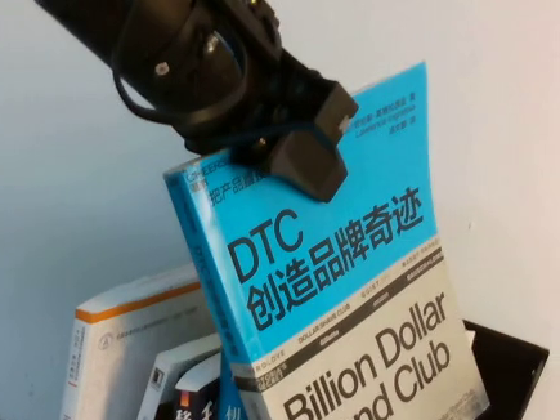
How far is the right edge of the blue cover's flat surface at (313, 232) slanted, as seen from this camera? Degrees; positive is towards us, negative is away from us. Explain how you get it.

Normal (right, down, forward): x=0.73, y=0.03, z=-0.69
Result: -49

